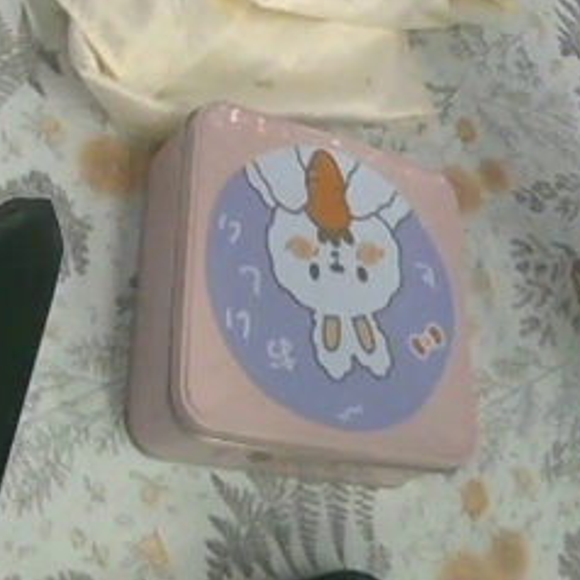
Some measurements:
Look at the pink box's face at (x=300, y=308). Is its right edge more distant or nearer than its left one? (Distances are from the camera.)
more distant
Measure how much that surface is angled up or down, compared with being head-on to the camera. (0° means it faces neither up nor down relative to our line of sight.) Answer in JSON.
{"direction": "up", "degrees": 22}
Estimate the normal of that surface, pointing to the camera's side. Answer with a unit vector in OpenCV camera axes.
x=0.53, y=-0.33, z=-0.78
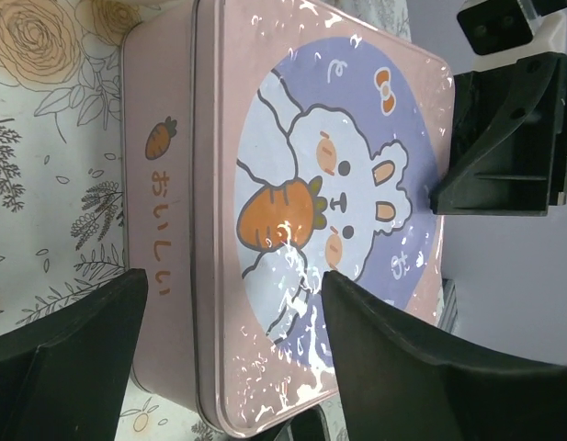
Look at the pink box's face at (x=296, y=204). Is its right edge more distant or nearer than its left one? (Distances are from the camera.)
more distant
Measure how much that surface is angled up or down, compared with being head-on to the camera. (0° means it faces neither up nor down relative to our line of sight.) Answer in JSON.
{"direction": "down", "degrees": 2}
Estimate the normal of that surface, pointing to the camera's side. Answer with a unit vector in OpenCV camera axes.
x=0.74, y=0.06, z=-0.67
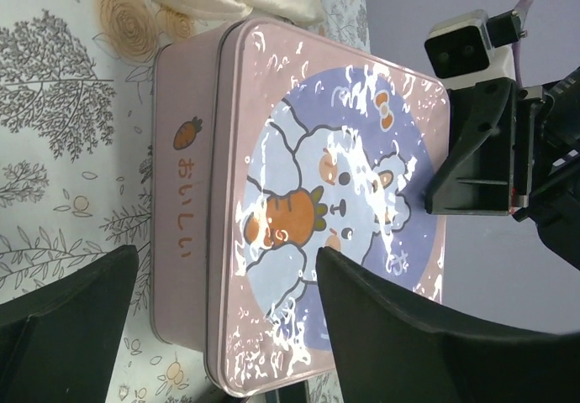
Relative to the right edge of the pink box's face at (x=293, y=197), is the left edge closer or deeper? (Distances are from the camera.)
closer
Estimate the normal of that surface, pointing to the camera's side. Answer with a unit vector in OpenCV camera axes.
x=0.67, y=0.06, z=-0.74
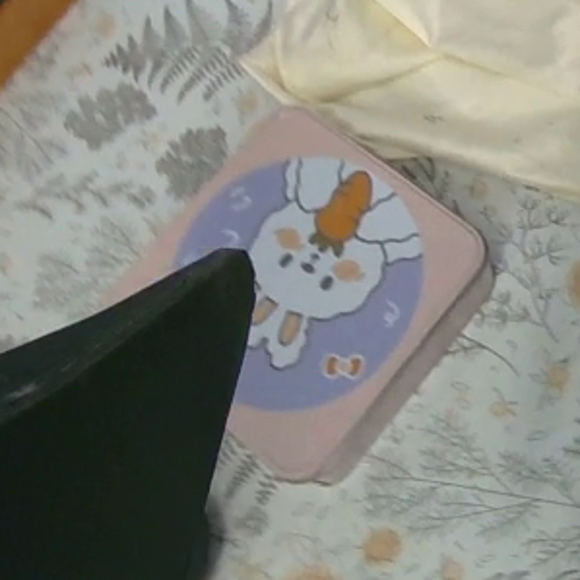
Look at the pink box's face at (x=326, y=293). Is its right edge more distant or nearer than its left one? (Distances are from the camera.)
nearer
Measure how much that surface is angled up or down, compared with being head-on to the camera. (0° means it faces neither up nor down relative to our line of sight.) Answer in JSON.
{"direction": "up", "degrees": 16}
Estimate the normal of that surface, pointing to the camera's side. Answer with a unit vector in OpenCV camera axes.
x=-0.33, y=-0.27, z=-0.90
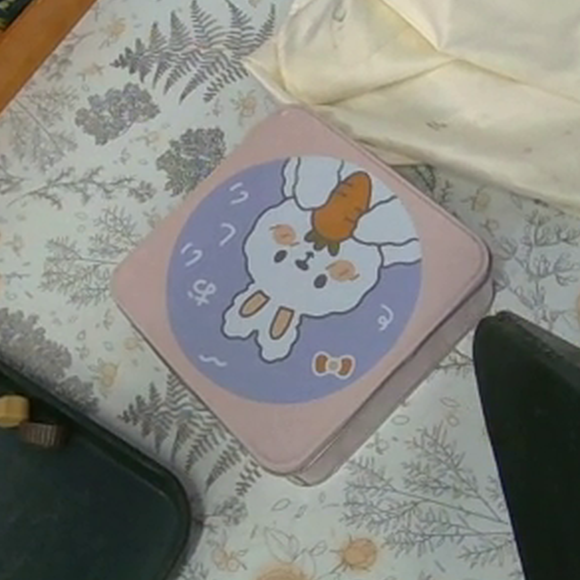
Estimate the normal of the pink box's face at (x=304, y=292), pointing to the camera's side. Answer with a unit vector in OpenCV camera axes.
x=-0.26, y=-0.34, z=-0.90
